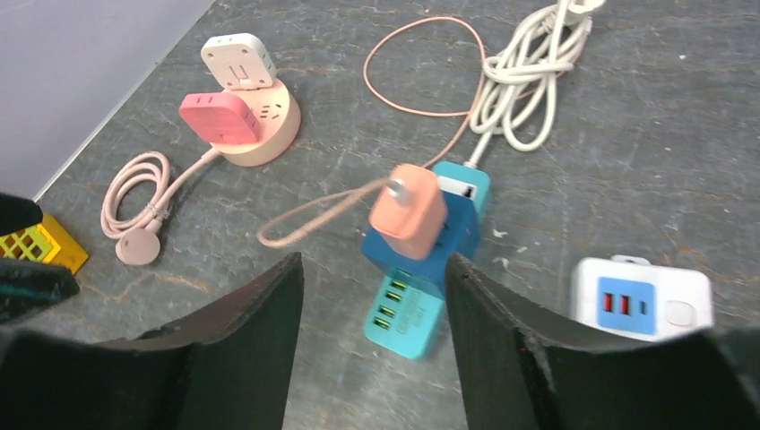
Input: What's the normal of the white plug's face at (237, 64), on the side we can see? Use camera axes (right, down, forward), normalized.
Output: [-0.17, 0.85, -0.50]
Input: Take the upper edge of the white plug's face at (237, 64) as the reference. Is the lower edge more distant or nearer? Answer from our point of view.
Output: More distant
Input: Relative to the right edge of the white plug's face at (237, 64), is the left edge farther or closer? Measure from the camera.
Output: Farther
